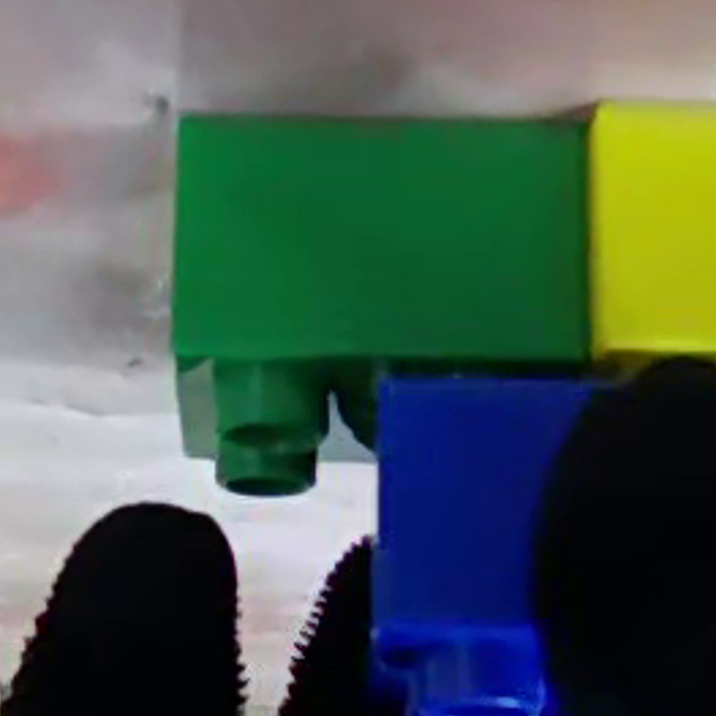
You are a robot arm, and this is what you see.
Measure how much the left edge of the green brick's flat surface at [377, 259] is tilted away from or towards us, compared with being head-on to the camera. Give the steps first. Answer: Normal (right, down, forward): x=0.05, y=-0.21, z=-0.98
Result: towards us by 4°
